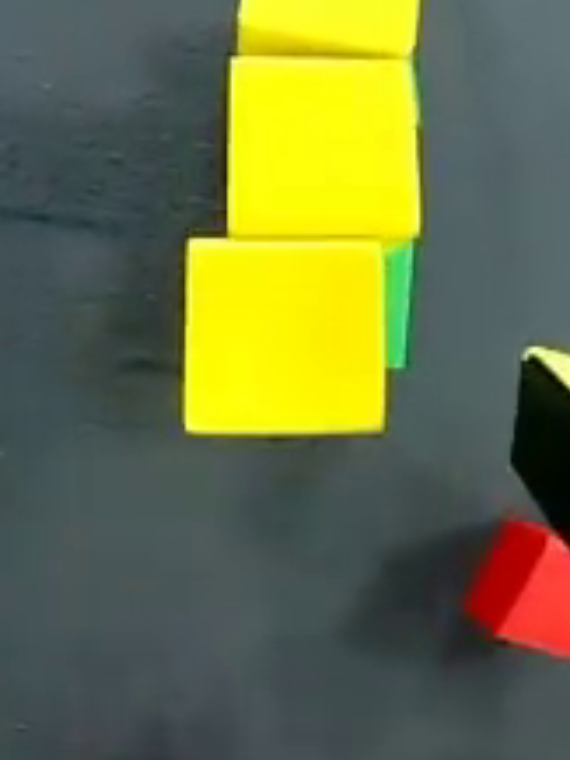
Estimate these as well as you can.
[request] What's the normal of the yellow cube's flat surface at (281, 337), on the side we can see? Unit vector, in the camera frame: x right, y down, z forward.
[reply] x=0.07, y=0.07, z=-1.00
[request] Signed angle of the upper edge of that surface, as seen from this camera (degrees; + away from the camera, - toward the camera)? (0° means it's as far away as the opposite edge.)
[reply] -1
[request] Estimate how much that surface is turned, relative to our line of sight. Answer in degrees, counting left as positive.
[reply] -4
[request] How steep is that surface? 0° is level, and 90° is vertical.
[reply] 1°
